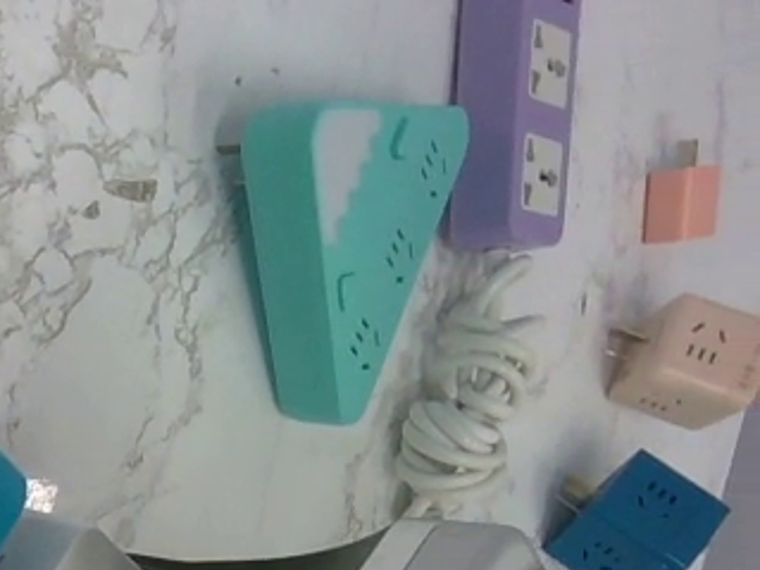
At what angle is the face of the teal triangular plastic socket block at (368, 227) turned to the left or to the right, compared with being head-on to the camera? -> right by 63°
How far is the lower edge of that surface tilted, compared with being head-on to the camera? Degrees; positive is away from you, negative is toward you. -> 7
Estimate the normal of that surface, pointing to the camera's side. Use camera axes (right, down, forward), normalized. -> x=0.89, y=0.09, z=-0.44
